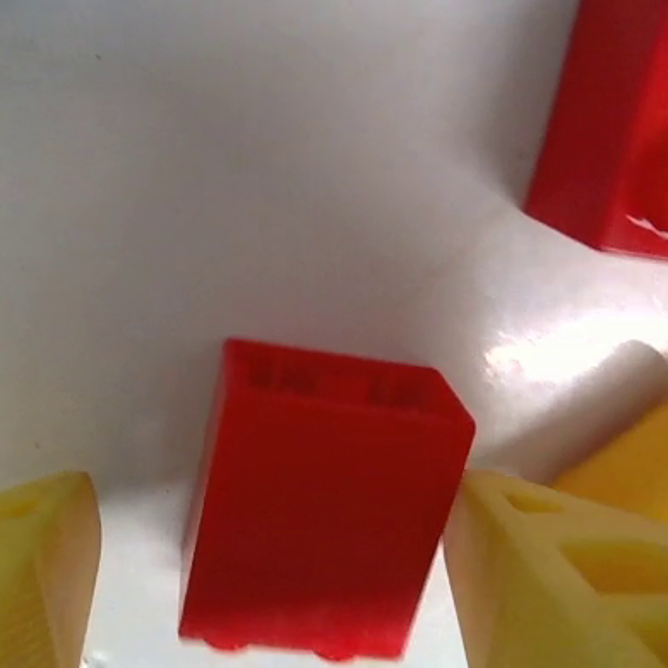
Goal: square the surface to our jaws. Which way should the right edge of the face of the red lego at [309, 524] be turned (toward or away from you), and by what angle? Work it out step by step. Normal (right, down, forward): (0.16, 0.41, -0.90)
Line between the fingertips: (1.00, -0.02, 0.09)
Result: Turn it 4° toward me.
